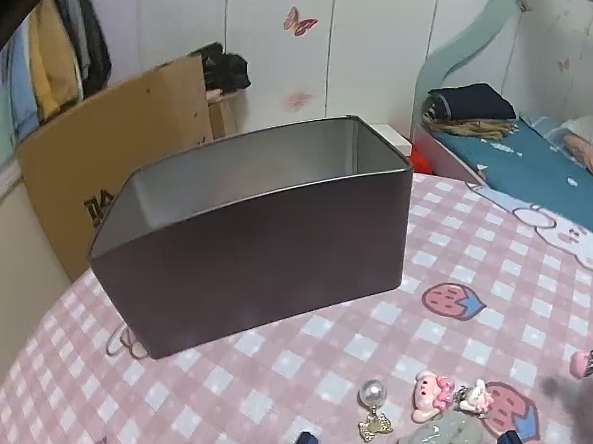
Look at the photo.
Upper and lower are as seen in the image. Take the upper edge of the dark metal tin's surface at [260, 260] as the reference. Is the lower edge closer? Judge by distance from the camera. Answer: No.
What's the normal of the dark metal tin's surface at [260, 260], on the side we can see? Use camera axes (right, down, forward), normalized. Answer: (0.18, 0.51, -0.84)
